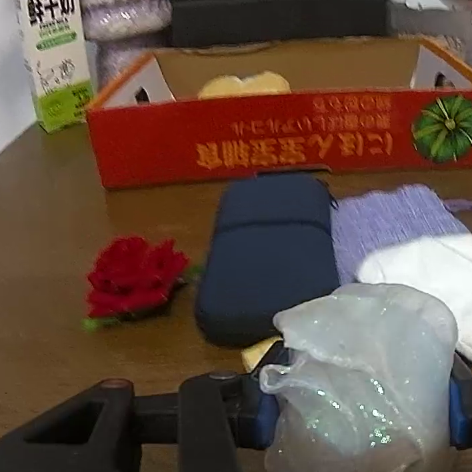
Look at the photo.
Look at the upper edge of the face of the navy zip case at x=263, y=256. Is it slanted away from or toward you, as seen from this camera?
away
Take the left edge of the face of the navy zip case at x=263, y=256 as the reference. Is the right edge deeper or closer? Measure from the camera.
closer
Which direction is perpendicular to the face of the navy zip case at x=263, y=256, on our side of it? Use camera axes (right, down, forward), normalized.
x=-0.15, y=-0.80, z=-0.58
